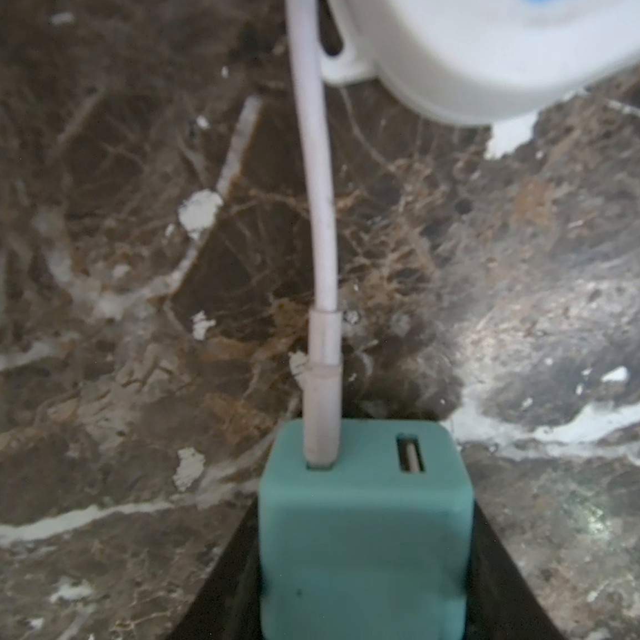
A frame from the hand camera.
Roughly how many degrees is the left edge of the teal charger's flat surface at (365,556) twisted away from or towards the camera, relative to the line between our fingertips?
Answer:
0°
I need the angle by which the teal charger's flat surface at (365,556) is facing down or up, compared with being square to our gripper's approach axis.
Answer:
Up by 17°
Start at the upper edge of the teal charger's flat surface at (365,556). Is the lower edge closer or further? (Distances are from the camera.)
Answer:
Further
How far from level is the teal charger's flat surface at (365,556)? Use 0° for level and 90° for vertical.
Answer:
7°
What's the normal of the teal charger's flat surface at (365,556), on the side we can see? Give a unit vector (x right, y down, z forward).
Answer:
(-0.09, 0.20, -0.97)
